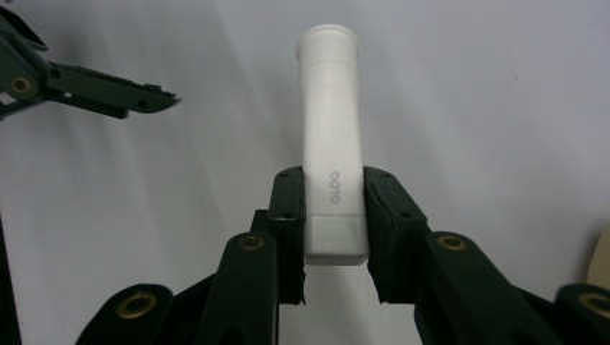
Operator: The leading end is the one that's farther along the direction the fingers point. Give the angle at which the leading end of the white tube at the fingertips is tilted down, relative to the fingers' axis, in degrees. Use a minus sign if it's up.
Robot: -51
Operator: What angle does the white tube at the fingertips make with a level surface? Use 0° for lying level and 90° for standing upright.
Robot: 8°
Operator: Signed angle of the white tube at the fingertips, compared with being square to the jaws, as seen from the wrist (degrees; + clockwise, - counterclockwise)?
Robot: -1
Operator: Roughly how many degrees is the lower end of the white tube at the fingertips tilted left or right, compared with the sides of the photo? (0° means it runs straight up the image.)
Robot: Right by 3°
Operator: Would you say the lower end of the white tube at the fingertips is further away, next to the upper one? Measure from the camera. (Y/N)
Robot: N
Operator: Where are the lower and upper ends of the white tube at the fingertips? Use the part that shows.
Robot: <339, 265> and <327, 24>
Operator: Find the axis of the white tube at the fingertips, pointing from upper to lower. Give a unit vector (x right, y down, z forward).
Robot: (0.01, 0.93, -0.36)
